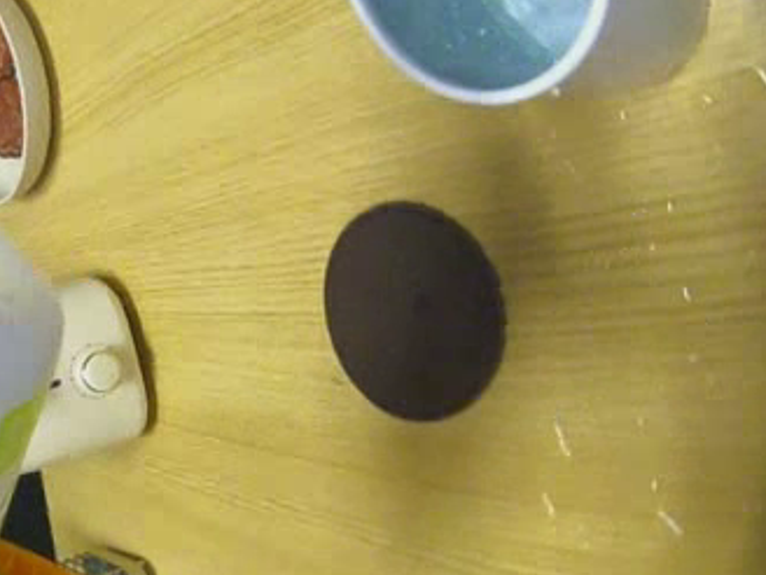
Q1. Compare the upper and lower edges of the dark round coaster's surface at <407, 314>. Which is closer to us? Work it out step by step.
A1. Normal (right, down, forward): x=-0.58, y=0.23, z=-0.78
Result: Upper.

